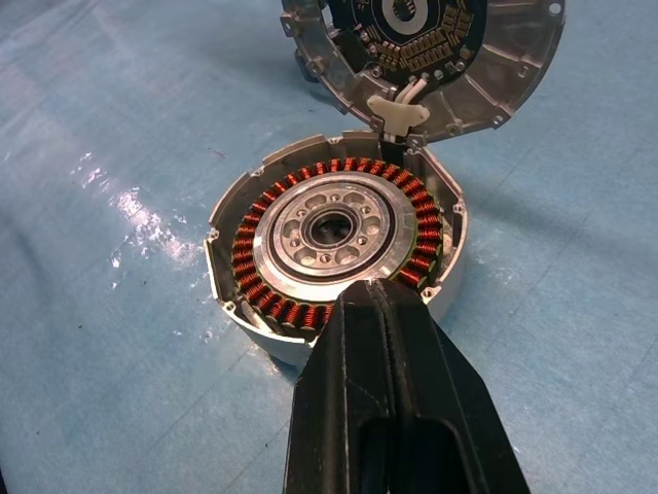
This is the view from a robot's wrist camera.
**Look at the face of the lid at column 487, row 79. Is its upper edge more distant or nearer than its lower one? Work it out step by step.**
Normal (right, down, forward): x=-0.61, y=0.59, z=-0.54
Result: nearer

